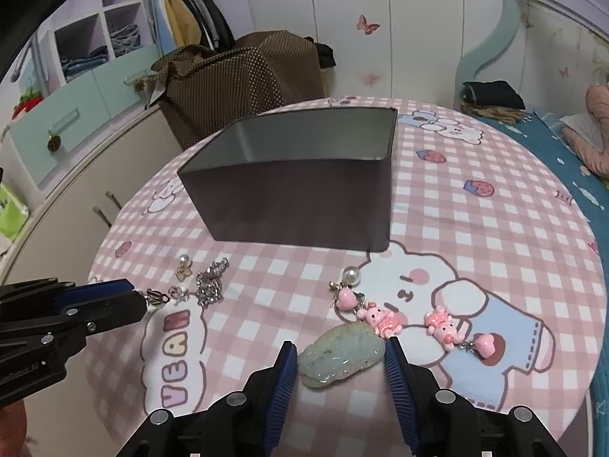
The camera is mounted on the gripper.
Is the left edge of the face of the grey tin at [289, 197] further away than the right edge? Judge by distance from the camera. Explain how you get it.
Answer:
Normal (right, down, forward): [-0.29, 0.68, -0.67]
Result: yes
